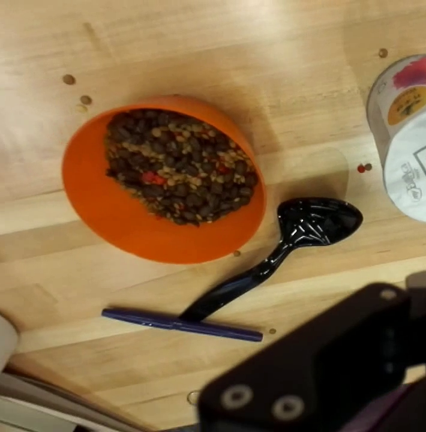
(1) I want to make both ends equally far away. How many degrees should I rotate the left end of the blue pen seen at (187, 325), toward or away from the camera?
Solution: turn it toward the camera by 2°
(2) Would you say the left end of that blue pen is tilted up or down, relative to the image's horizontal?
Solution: up
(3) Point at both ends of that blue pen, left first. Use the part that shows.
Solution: (102, 311) and (262, 338)
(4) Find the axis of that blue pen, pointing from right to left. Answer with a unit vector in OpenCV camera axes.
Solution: [-0.97, -0.25, 0.05]
